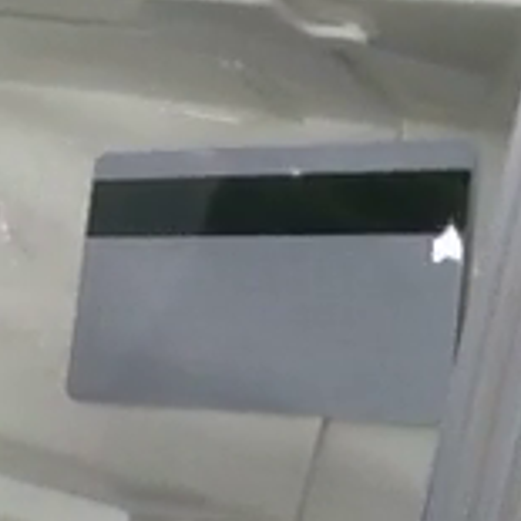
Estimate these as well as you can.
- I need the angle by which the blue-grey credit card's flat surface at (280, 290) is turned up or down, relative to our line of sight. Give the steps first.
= Normal (right, down, forward): (-0.44, -0.21, -0.87)
Result: up by 12°
